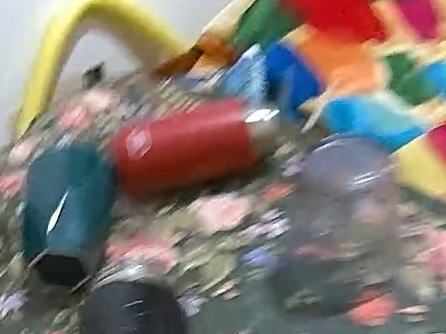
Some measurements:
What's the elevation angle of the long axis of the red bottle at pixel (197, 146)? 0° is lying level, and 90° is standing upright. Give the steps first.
Ends: left (115, 170); right (281, 126)
Axis, right to left (right, down, forward): (-0.97, 0.23, -0.09)
Up: (-0.14, -0.82, -0.55)
Result: 0 degrees
